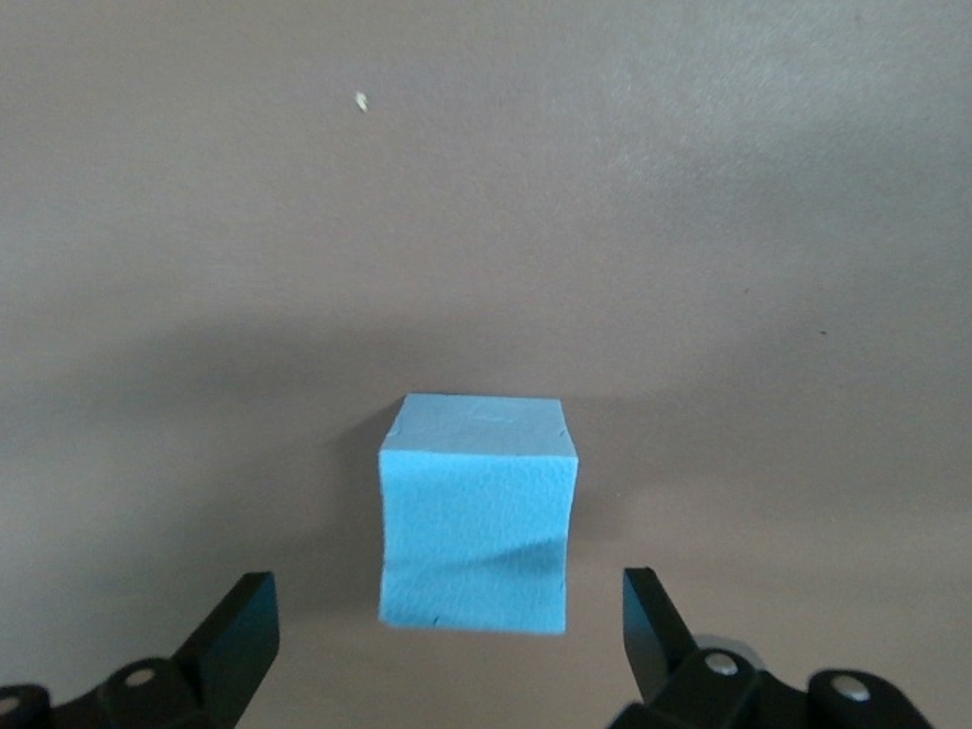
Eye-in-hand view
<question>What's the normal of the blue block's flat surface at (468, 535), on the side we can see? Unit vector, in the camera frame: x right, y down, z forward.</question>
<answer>(-0.02, 0.19, -0.98)</answer>
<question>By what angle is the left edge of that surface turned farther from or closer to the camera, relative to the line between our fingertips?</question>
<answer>2° farther from the camera</answer>
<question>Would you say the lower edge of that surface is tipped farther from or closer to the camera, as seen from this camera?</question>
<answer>farther from the camera</answer>
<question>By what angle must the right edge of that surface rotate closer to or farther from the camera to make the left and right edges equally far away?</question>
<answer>turn it 3° farther from the camera</answer>
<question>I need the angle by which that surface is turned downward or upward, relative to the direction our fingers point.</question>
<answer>4° downward</answer>
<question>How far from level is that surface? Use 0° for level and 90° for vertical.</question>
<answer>2°</answer>
